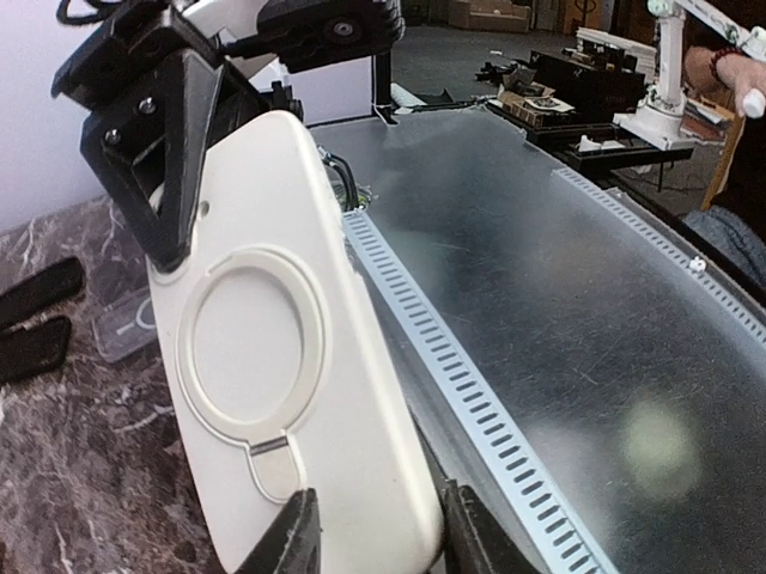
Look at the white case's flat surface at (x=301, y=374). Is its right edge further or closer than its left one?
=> closer
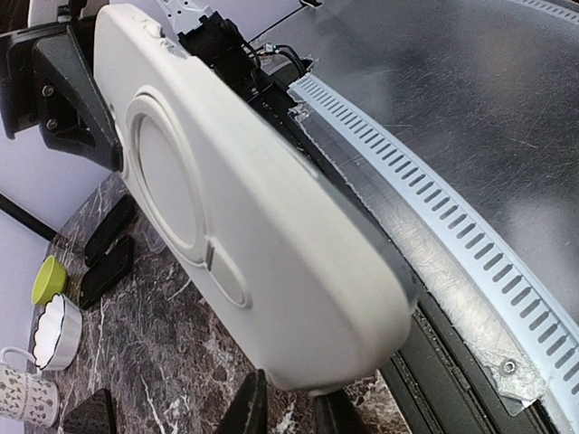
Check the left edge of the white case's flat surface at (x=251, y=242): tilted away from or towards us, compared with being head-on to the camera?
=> away from us
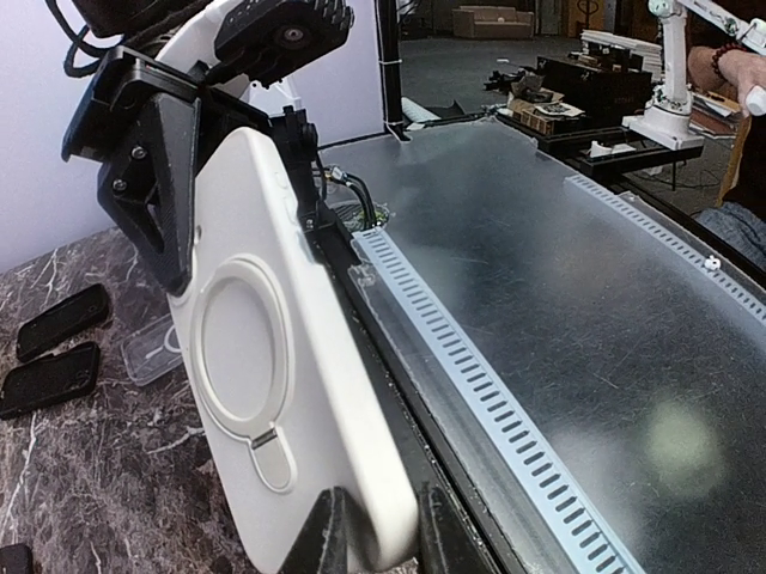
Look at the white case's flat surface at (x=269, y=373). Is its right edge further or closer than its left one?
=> closer
